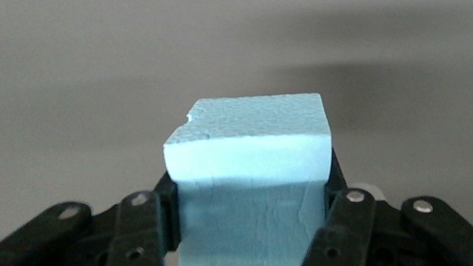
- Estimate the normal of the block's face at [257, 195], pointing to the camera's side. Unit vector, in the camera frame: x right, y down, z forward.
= x=-0.11, y=0.36, z=-0.93
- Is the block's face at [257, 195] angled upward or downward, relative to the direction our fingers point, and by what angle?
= 2° downward
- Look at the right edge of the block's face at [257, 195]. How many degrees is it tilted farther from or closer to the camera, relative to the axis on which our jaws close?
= 0°
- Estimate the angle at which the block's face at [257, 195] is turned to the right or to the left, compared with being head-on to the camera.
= 4° to the left
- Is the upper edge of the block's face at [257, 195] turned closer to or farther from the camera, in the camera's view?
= Closer to the camera
